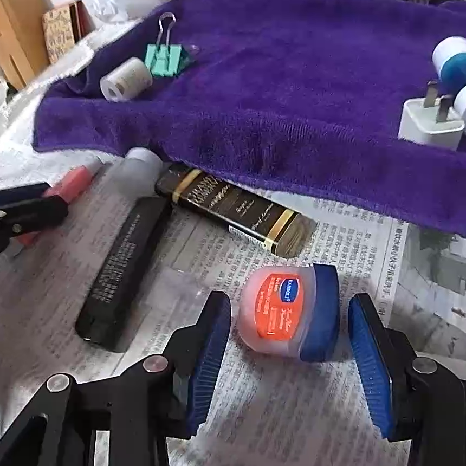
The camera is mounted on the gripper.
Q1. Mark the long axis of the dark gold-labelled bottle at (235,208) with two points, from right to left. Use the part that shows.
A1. (308,242) and (162,173)

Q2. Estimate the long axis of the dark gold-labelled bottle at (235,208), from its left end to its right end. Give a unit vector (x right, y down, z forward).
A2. x=0.80, y=0.41, z=-0.45

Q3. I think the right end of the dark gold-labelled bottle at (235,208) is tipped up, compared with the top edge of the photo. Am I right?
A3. no

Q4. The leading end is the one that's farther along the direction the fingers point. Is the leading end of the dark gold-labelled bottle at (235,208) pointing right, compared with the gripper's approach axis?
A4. no

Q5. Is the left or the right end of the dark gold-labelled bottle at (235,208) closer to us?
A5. right

